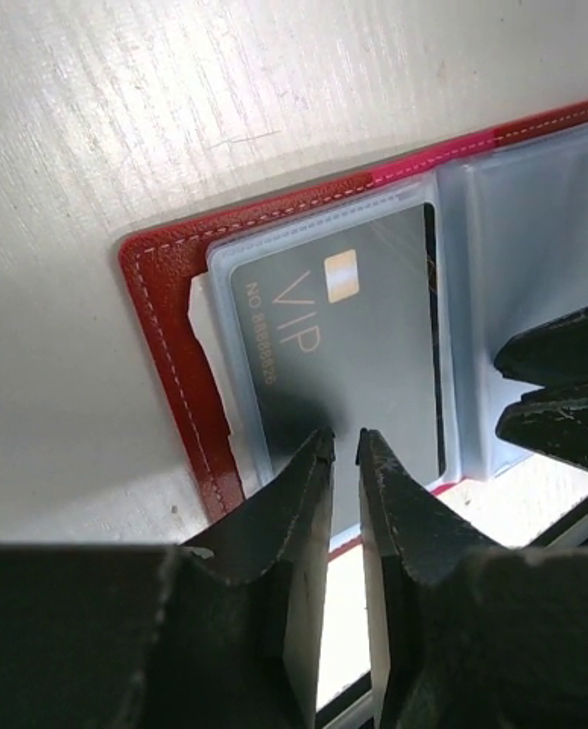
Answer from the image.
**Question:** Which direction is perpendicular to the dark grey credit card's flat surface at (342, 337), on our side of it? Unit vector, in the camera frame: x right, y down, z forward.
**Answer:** x=0.46, y=0.32, z=-0.83

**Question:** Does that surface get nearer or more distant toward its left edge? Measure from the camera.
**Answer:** nearer

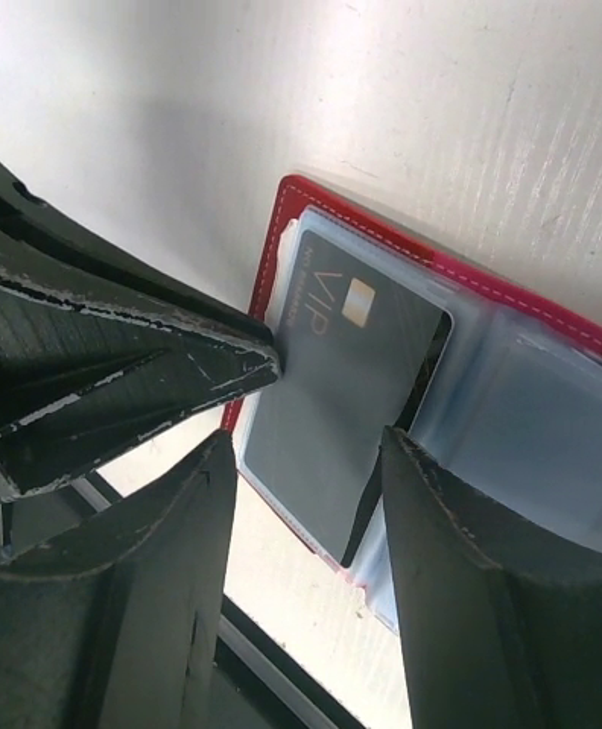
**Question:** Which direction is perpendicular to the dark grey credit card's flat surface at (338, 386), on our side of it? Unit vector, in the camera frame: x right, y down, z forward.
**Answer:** x=-0.68, y=0.20, z=-0.70

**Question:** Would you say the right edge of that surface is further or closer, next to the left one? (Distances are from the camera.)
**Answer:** closer

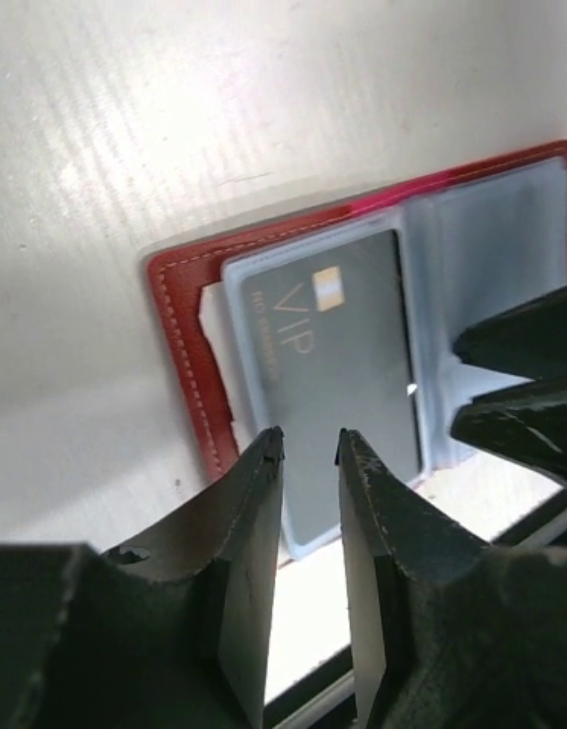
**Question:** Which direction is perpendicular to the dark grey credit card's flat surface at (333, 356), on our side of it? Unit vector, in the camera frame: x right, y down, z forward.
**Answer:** x=0.38, y=0.23, z=-0.89

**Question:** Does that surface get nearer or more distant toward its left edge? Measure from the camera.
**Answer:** nearer

